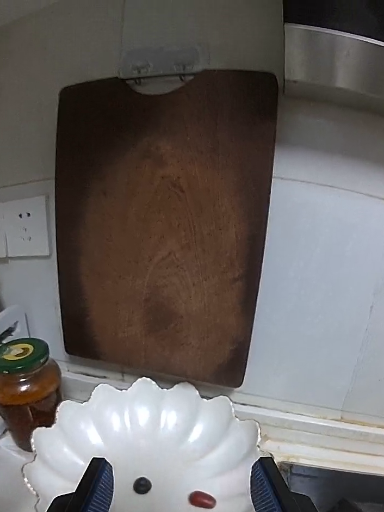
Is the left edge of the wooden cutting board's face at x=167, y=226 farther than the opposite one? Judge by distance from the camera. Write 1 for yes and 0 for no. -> 1
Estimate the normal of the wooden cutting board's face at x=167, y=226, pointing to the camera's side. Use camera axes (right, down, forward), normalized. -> [-0.25, 0.18, -0.95]
